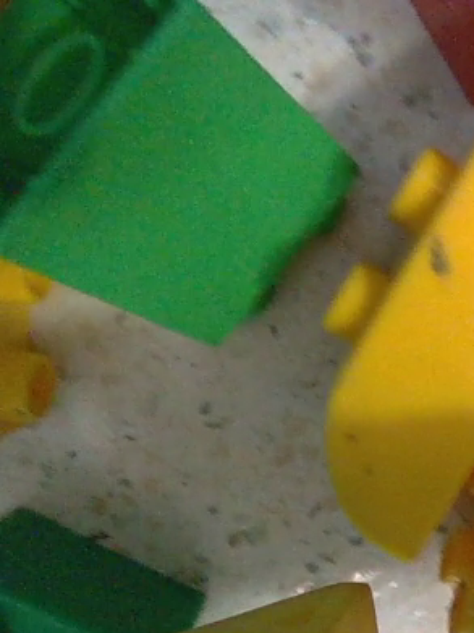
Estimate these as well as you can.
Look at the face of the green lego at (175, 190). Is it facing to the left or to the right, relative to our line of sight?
Right
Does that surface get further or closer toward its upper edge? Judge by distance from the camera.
Closer
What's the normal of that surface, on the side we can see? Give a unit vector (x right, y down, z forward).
[0.39, 0.47, -0.80]
